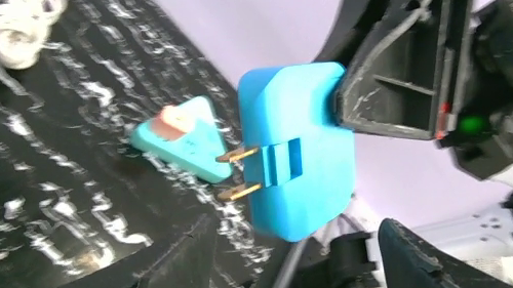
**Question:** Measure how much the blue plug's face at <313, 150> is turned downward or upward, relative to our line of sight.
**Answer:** downward by 7 degrees

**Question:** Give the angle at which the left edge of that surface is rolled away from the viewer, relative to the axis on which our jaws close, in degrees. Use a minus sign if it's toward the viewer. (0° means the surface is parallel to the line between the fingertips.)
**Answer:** -48

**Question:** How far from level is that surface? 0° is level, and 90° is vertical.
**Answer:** 34 degrees

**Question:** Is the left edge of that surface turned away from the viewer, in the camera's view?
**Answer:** no

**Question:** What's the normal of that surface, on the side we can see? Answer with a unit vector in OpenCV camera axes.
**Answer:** [0.67, 0.06, -0.74]

